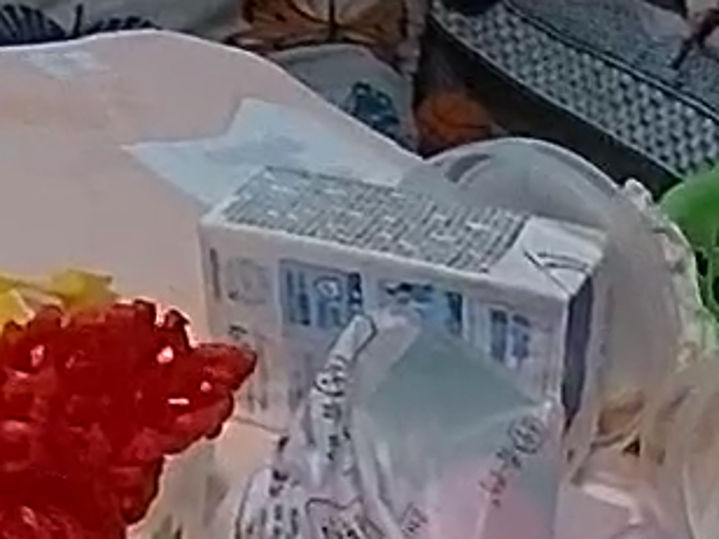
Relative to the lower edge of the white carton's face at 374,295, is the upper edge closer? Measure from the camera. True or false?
True
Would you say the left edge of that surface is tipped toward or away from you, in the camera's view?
Away from me
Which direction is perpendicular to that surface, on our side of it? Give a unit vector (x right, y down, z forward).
[-0.40, 0.38, -0.84]
